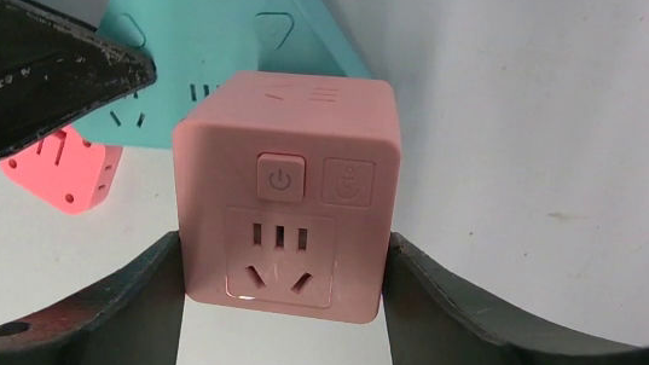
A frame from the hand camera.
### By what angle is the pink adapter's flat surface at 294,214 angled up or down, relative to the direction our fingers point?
Up by 31°

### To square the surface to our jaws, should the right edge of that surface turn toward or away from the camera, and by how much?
Turn it away from the camera by 6°

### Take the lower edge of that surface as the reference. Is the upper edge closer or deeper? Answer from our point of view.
Closer

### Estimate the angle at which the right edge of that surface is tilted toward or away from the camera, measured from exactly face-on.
Toward by 6°

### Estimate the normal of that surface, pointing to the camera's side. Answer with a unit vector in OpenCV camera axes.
x=-0.04, y=0.33, z=-0.94

